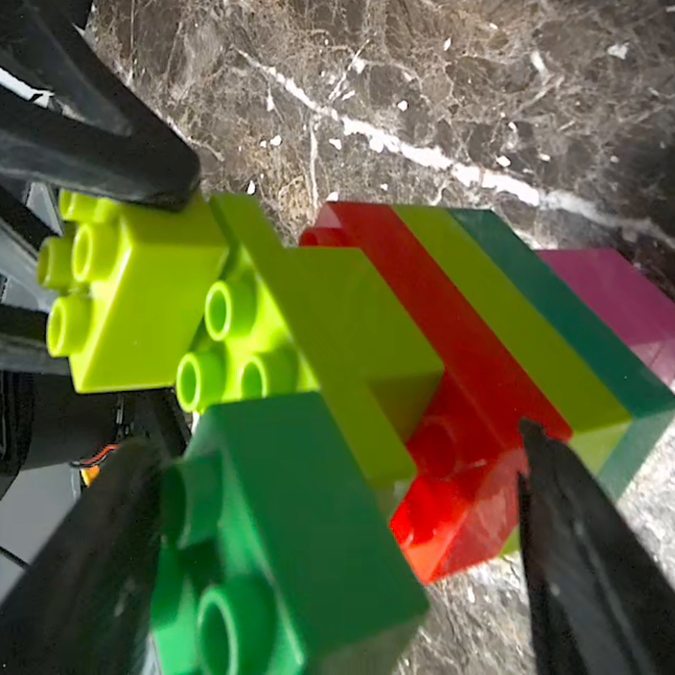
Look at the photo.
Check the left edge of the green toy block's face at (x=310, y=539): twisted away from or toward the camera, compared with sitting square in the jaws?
toward
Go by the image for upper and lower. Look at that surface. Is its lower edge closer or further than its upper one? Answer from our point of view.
closer
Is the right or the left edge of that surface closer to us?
left
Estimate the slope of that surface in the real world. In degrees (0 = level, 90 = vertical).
87 degrees
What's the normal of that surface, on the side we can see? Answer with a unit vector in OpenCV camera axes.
x=0.34, y=-0.72, z=-0.60
